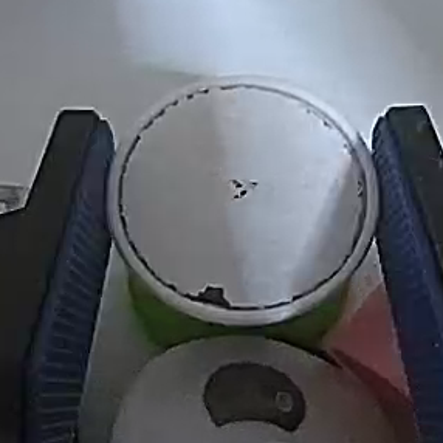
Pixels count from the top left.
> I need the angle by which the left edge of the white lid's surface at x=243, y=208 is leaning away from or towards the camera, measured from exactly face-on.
2 deg towards the camera
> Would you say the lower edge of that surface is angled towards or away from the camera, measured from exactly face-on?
Towards the camera
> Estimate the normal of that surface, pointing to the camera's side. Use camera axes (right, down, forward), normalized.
(0.02, -0.28, -0.96)
